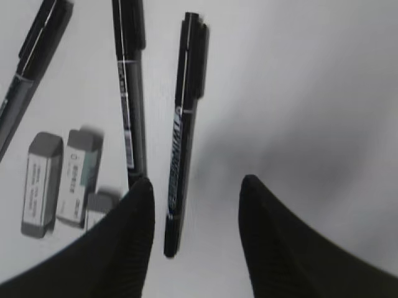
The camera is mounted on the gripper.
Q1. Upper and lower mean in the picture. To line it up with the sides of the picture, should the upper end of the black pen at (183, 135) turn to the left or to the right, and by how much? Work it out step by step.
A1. Ends: upper (195, 13); lower (170, 257)
Result: turn it 6 degrees to the left

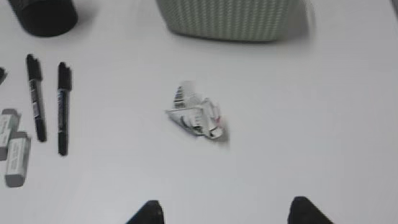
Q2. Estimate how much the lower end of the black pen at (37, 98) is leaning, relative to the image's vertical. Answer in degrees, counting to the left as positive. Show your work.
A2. Ends: lower (41, 141); upper (32, 54)
Result: -6

